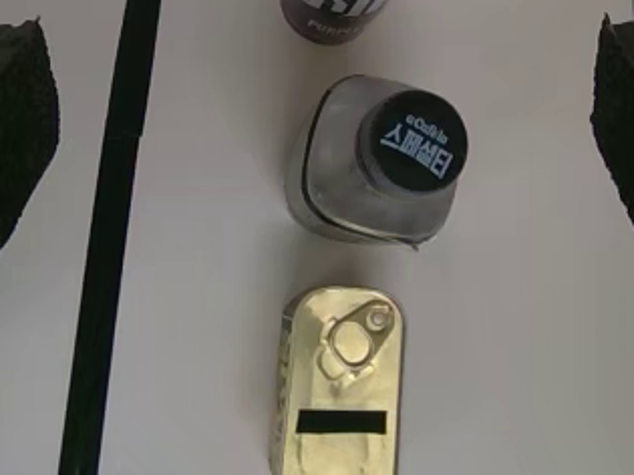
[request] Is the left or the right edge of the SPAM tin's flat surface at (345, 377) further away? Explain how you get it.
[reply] Normal (right, down, forward): [0.16, 0.01, -0.99]
Result: the right edge
